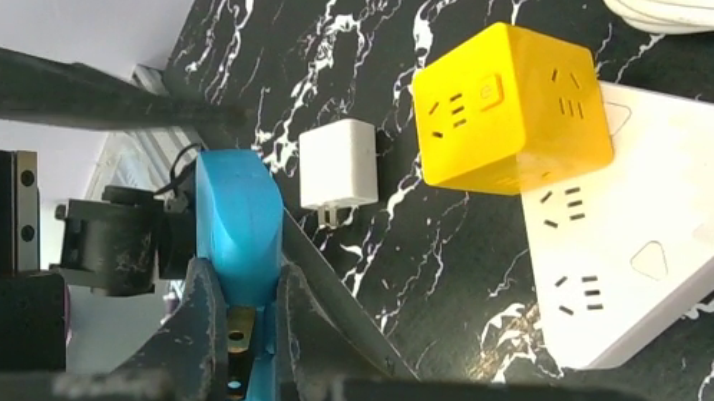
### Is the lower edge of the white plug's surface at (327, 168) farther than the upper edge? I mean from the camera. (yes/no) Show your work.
Normal (right, down, forward): x=-0.66, y=-0.10, z=-0.75
Result: no

